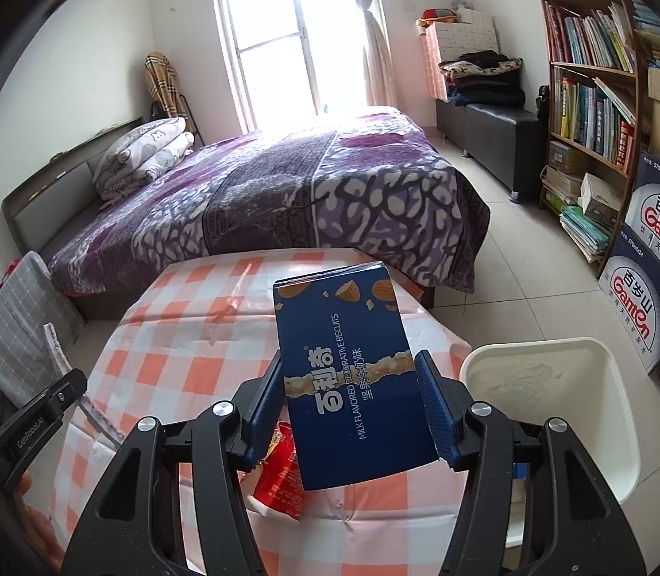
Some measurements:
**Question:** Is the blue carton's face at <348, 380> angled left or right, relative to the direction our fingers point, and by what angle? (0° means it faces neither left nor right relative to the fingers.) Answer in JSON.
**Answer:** {"direction": "right", "degrees": 1}

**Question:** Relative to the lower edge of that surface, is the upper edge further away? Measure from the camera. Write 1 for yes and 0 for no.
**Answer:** 1

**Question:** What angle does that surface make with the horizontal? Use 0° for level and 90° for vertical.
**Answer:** 20 degrees

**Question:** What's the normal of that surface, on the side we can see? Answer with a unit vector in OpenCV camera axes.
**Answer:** (-0.07, -0.47, -0.88)

